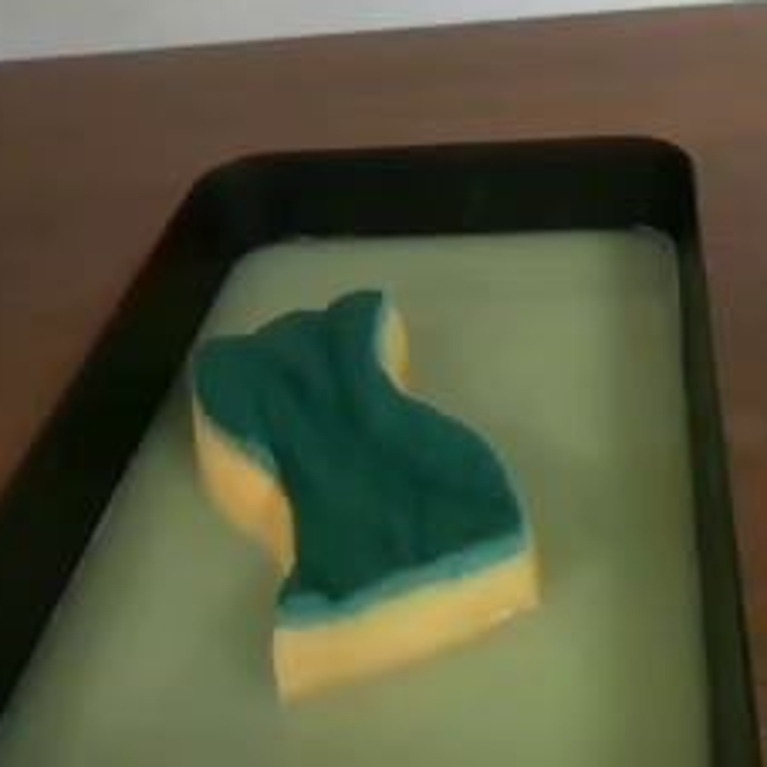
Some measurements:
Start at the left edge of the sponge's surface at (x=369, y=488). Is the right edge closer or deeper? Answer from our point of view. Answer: Closer.
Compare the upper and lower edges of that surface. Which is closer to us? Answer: The lower edge.
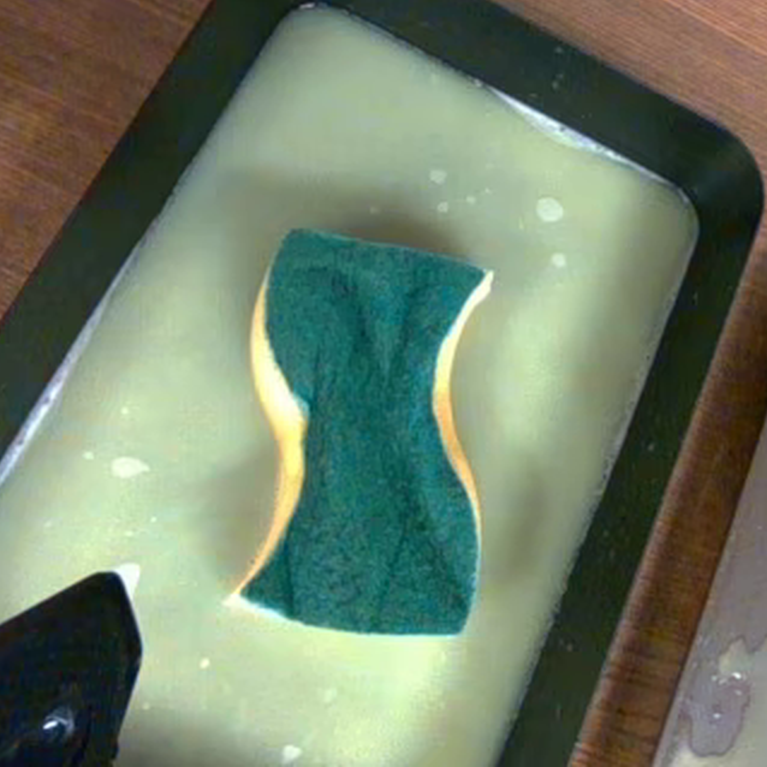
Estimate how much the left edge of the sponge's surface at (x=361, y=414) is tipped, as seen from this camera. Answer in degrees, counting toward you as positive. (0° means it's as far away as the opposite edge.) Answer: 3
